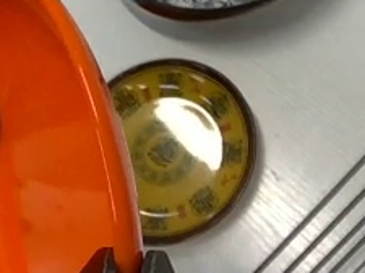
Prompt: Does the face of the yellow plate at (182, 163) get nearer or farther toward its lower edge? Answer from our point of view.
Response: Nearer.

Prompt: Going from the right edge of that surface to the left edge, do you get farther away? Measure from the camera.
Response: Yep.

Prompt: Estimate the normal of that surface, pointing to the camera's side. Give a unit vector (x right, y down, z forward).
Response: (-0.25, -0.33, -0.91)

